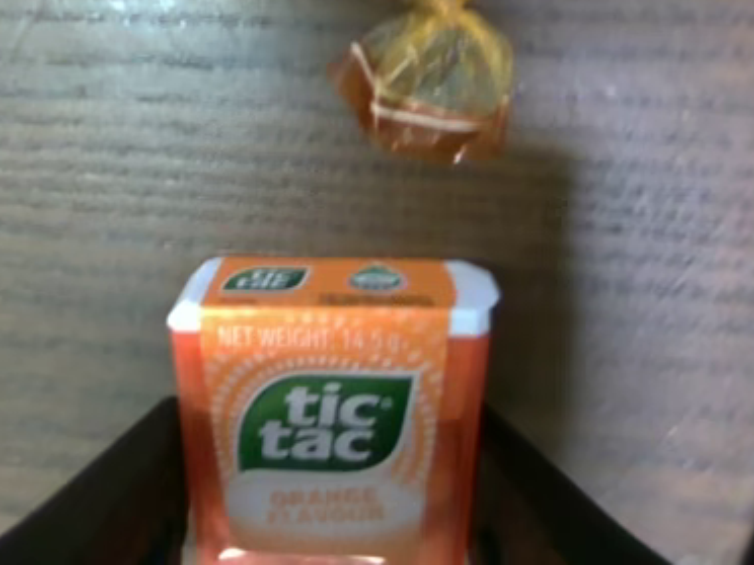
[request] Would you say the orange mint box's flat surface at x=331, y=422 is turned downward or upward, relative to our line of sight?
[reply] Down.
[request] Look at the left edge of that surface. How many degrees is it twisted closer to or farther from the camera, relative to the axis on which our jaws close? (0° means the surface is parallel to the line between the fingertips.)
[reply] Closer by 2°.
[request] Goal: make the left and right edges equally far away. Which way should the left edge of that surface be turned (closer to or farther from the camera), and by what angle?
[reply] 0°.
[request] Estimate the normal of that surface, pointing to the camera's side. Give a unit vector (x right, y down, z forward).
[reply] x=0.06, y=0.39, z=-0.92
